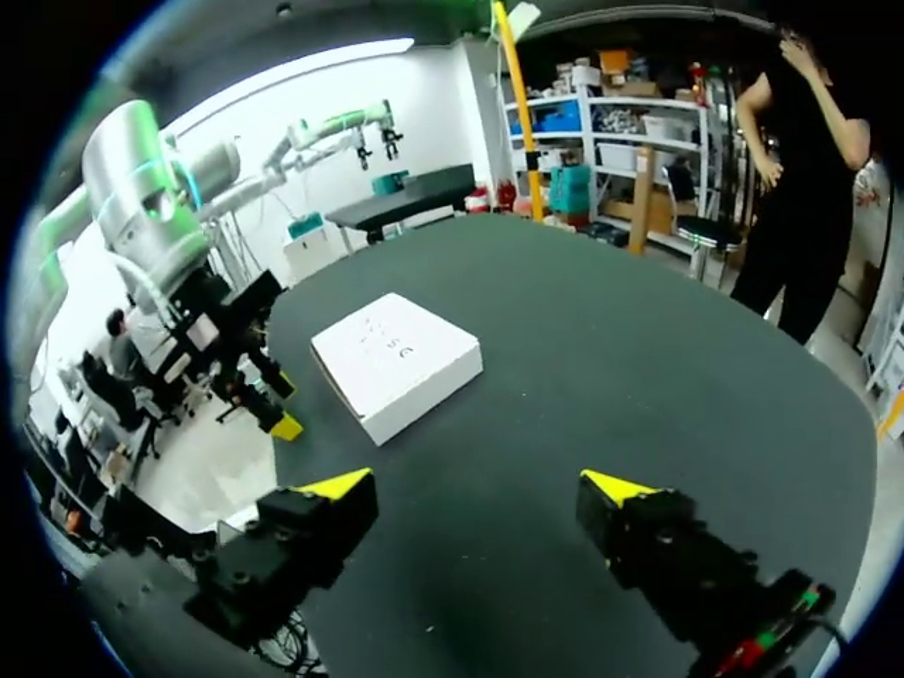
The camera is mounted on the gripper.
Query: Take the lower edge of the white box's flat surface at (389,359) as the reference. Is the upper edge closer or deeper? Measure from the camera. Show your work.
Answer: Normal (right, down, forward): [-0.21, -0.78, -0.58]
Result: Deeper.
